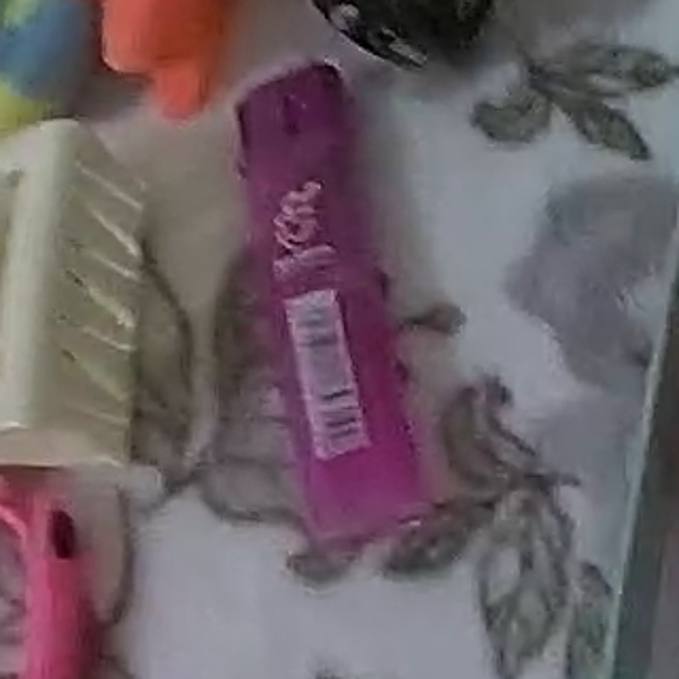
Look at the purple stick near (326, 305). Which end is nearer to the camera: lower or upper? the lower end
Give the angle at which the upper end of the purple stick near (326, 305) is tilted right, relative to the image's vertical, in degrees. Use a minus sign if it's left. -11
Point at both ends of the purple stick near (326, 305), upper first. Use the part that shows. (285, 66) and (381, 541)
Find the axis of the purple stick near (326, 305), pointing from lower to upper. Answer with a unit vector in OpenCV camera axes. (-0.20, -0.90, 0.39)
